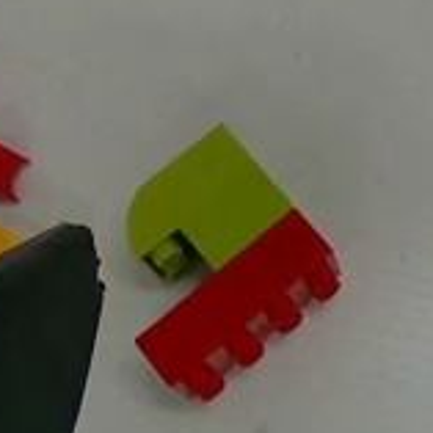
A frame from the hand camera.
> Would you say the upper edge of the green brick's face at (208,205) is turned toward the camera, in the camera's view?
no
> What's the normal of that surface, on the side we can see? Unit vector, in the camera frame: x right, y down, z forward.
[-0.19, -0.28, -0.94]
